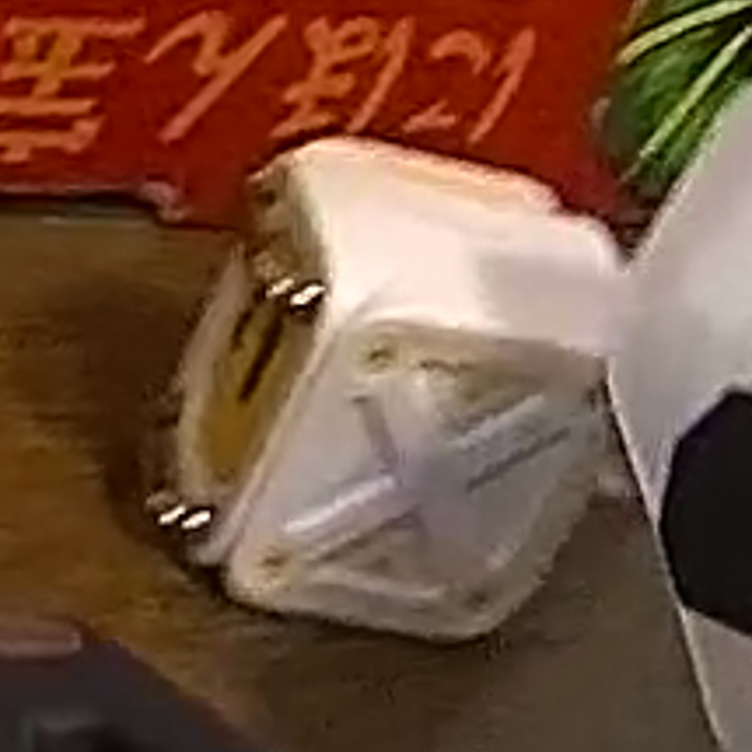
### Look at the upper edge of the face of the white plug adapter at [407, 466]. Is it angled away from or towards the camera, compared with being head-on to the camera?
Towards.

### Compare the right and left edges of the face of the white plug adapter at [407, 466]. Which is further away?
Right.

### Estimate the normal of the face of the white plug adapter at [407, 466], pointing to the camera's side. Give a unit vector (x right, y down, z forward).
x=0.24, y=0.60, z=-0.76

